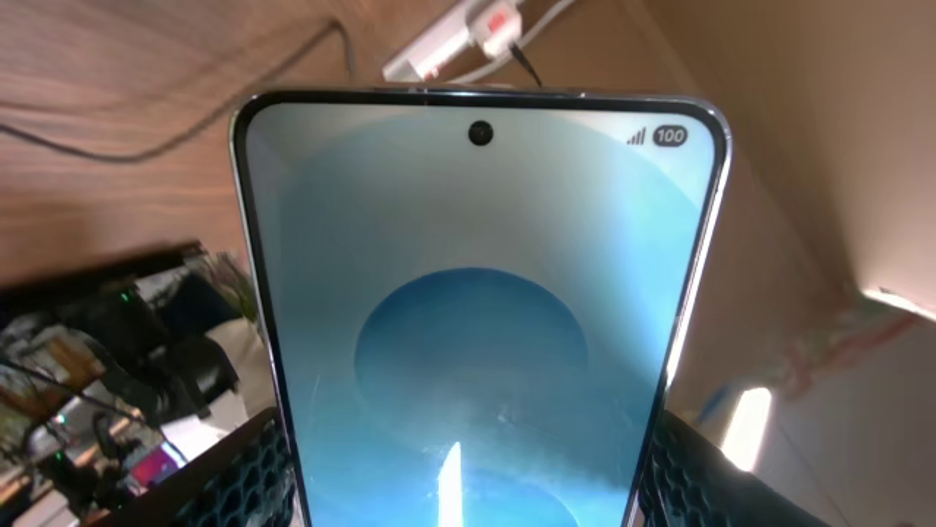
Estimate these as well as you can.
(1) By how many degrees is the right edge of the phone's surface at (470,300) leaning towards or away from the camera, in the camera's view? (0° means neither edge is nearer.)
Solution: away by 1 deg
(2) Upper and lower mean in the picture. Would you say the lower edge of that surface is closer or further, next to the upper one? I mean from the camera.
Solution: further
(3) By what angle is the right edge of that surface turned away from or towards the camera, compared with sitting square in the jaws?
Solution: away by 1 deg
